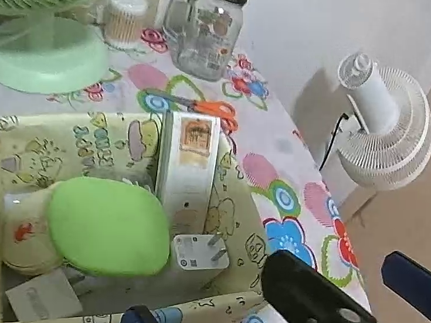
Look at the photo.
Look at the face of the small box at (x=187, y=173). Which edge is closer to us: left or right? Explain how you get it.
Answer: Normal (right, down, forward): x=0.50, y=0.22, z=-0.84
Result: left
